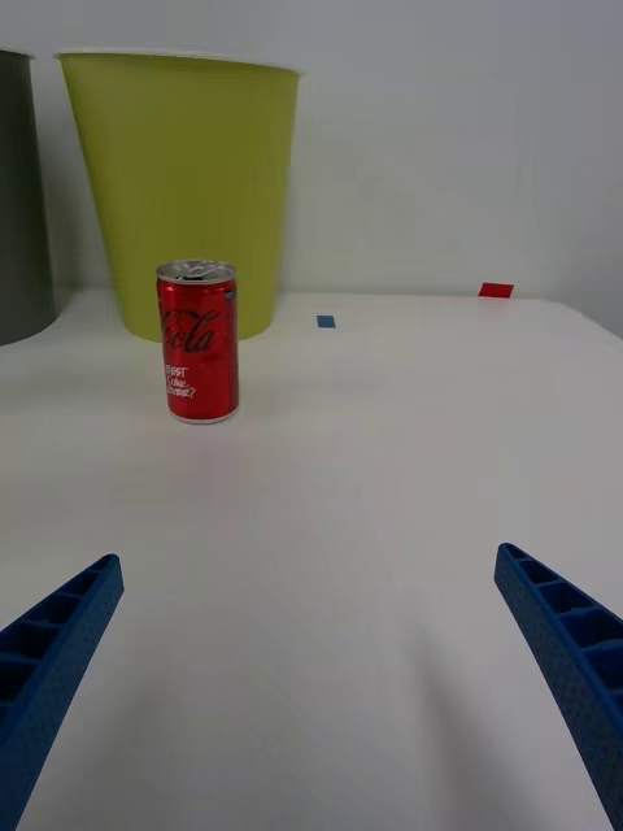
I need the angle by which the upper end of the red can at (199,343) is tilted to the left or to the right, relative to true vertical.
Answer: 1 degree to the right
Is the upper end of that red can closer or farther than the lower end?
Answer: closer
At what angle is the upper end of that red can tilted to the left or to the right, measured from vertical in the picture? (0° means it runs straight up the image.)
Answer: 2 degrees to the left
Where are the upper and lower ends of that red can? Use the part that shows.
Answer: (196,261) and (202,422)
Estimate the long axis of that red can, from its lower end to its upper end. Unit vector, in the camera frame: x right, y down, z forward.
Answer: x=0.08, y=-0.85, z=-0.53
